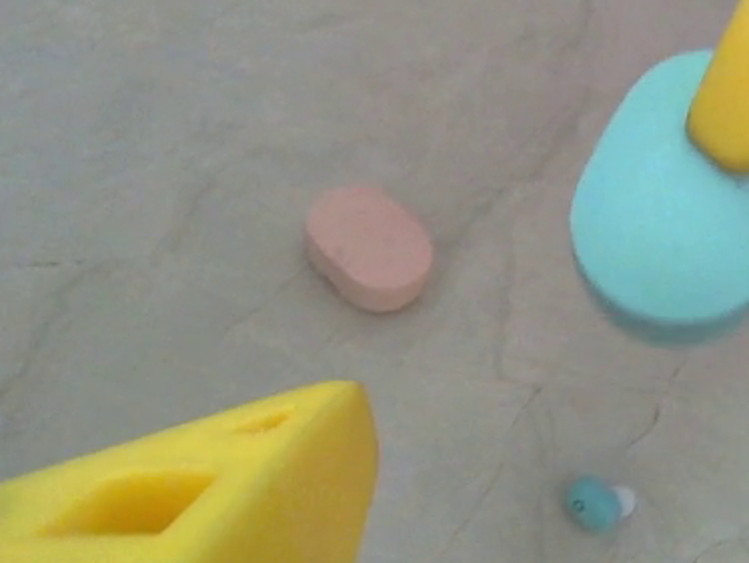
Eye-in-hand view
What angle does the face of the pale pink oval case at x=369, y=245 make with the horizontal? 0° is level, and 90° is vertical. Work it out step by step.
Normal (right, down, forward): x=0.08, y=-0.50, z=-0.86
Up: x=0.09, y=-0.54, z=-0.84
Result: 3°.

